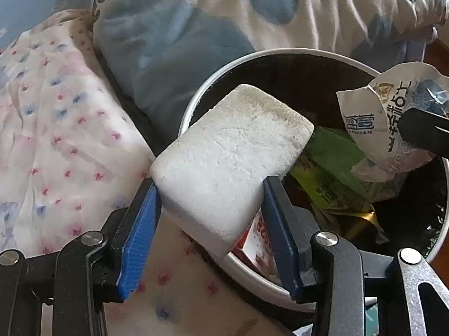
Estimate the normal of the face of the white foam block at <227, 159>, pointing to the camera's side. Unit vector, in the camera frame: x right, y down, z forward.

[0.15, -0.50, -0.85]

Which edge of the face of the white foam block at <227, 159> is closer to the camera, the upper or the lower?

The lower edge.

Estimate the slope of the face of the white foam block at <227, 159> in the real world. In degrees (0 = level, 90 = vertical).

10 degrees.

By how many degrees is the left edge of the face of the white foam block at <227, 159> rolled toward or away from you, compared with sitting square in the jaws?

Toward me by 5 degrees.

